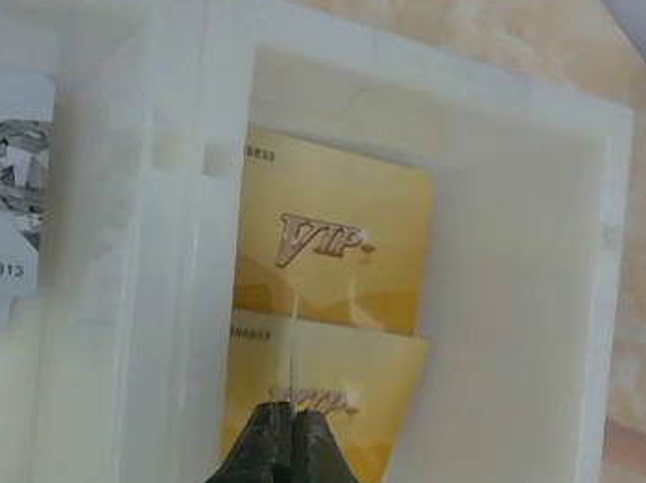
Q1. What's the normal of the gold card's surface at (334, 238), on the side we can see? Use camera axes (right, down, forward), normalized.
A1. x=0.51, y=-0.08, z=-0.86

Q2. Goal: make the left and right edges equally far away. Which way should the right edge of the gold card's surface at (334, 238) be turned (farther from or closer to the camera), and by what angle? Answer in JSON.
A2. {"turn": "closer", "degrees": 31}

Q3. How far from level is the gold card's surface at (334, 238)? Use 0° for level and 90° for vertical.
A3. 2°

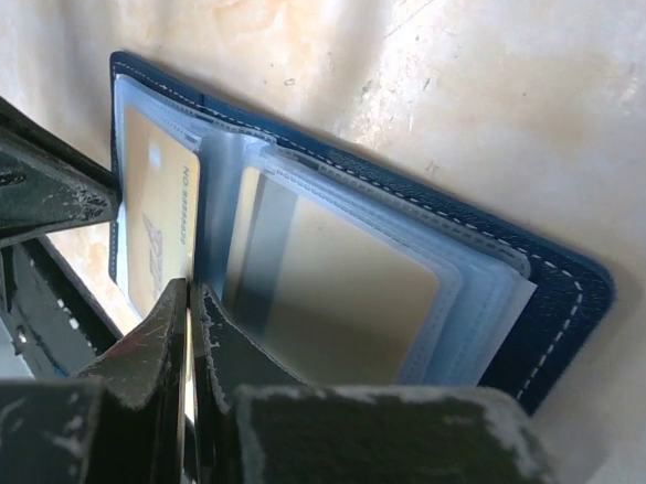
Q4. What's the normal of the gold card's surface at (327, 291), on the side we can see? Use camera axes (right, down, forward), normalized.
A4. x=-0.60, y=0.24, z=-0.76

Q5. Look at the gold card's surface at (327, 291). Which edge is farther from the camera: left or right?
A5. The left edge

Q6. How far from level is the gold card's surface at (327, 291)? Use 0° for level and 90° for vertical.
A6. 1°

